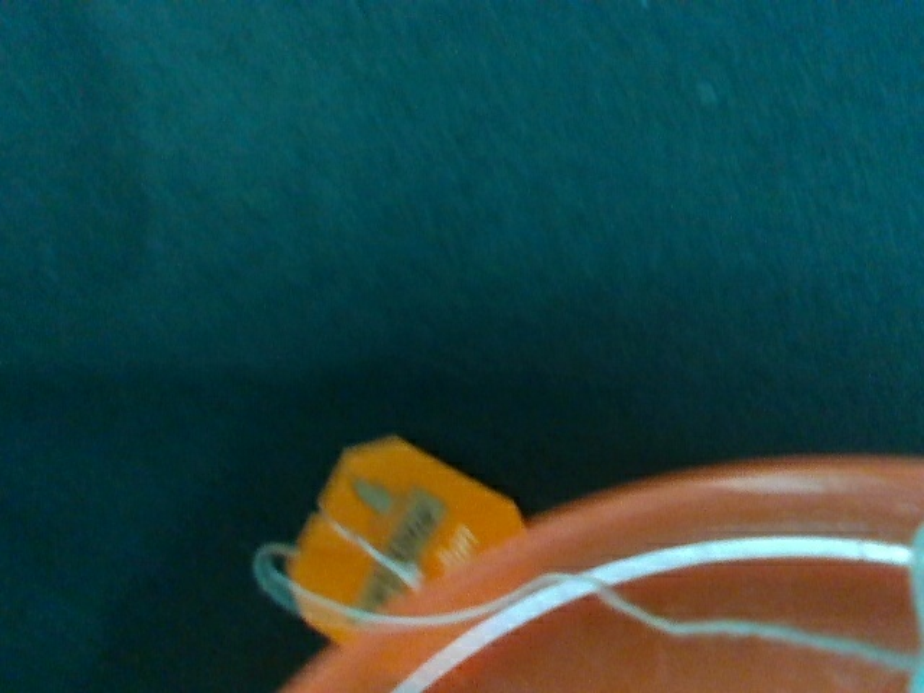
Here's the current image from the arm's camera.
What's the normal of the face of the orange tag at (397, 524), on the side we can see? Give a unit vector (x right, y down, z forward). [-0.05, -0.03, -1.00]
